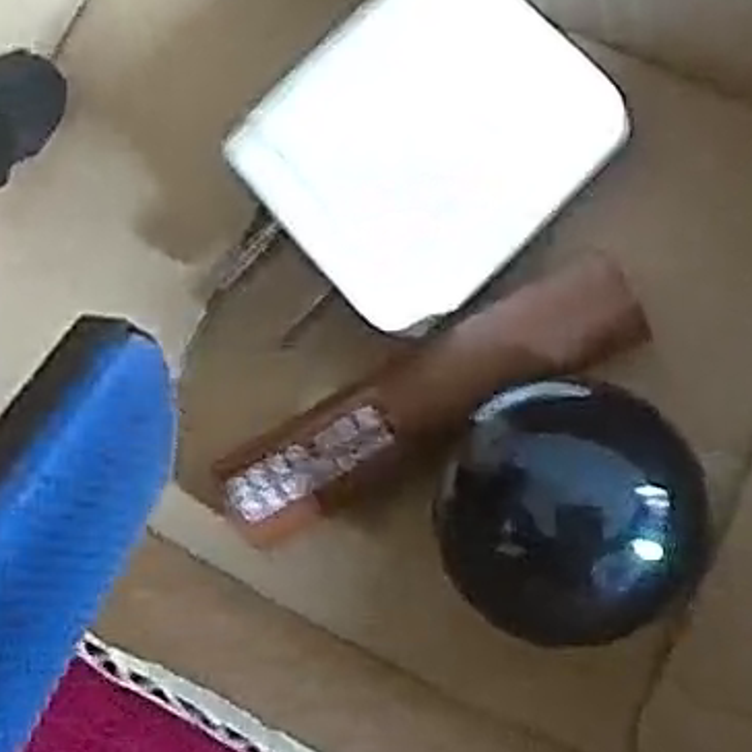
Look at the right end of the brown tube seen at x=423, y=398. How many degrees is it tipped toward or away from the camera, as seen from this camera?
7° toward.
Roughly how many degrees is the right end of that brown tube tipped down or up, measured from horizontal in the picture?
32° up.
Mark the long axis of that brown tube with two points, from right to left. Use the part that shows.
x=621, y=273 and x=224, y=517
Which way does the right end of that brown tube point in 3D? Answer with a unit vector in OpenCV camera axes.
[0.84, -0.53, -0.14]
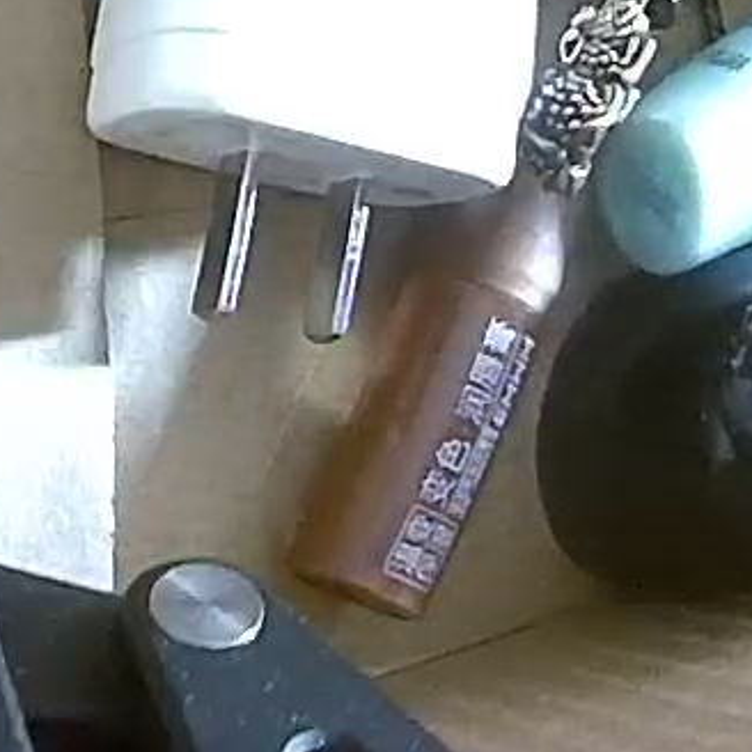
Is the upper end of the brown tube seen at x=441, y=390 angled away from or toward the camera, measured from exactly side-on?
Away.
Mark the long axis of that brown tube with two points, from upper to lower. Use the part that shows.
x=516, y=177 and x=351, y=598
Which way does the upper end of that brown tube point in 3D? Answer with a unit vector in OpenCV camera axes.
[0.35, -0.92, 0.17]
